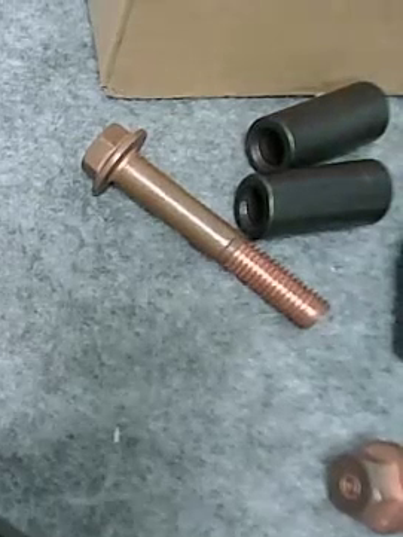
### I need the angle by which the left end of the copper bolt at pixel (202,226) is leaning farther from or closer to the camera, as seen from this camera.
4 degrees farther

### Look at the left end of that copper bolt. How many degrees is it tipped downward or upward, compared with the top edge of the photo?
38 degrees up

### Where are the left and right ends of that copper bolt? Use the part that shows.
(93,142) and (319,318)

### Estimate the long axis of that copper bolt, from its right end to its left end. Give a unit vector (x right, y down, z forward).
(-0.76, -0.65, 0.03)

